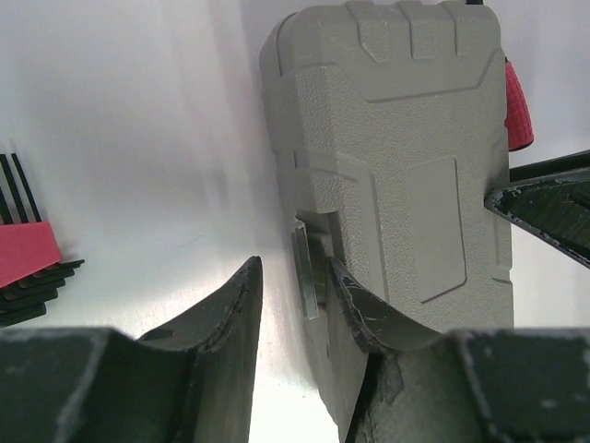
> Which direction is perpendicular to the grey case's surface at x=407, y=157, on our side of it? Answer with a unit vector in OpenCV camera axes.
(0.41, 0.11, -0.91)
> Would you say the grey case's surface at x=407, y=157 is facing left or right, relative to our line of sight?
right
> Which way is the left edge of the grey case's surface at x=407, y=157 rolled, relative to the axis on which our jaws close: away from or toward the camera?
toward the camera
